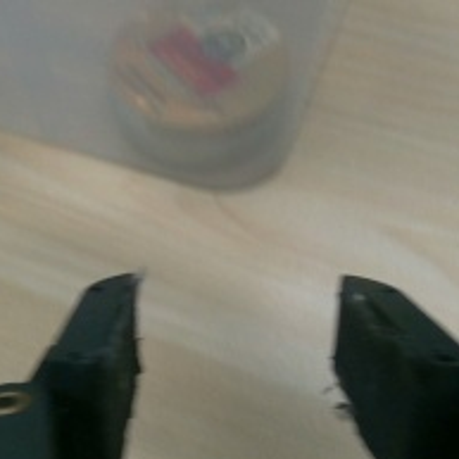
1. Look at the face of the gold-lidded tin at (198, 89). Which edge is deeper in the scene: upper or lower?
upper
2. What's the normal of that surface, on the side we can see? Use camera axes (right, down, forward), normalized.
(0.04, -0.55, -0.84)
